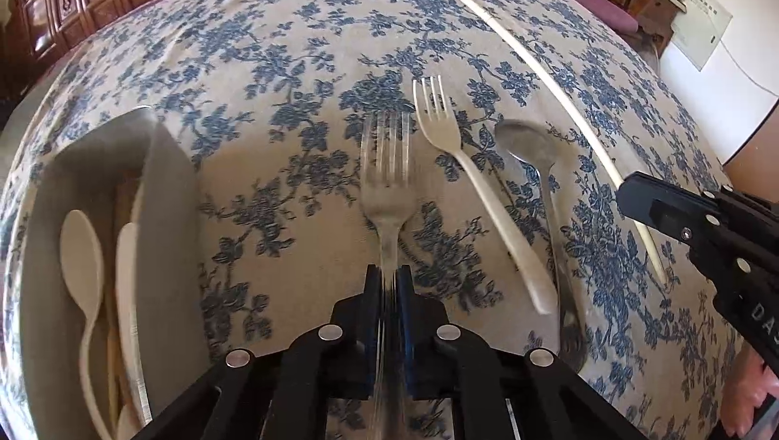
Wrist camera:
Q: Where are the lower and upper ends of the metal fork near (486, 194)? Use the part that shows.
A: (553, 312) and (409, 83)
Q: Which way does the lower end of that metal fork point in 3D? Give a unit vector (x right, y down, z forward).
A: x=0.37, y=0.82, z=-0.43
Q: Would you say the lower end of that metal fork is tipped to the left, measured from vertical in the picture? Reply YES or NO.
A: NO
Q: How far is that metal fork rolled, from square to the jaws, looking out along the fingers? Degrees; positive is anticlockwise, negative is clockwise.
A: 30
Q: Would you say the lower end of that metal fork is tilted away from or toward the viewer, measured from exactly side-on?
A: Toward the viewer.
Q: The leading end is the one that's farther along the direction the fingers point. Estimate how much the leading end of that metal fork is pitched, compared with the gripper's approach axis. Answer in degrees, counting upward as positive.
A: 43
